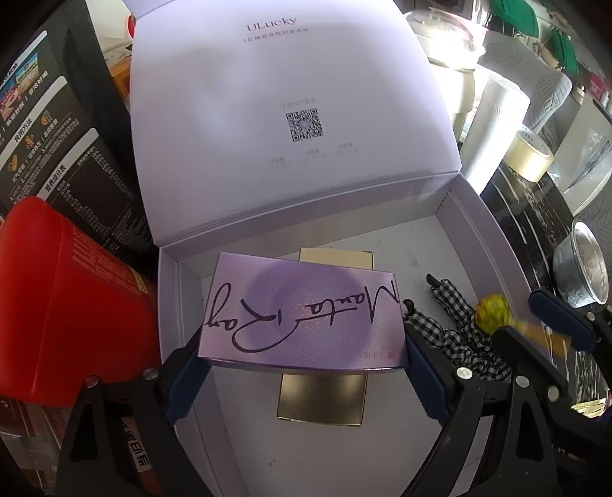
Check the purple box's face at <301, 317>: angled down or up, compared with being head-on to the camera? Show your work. Normal (right, down, forward): x=0.17, y=-0.52, z=-0.84
Result: up
